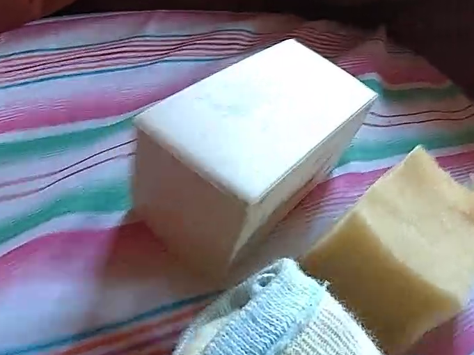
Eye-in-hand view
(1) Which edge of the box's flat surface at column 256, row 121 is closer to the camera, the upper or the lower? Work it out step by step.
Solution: Normal (right, down, forward): (0.22, -0.65, -0.73)
Result: Lower.
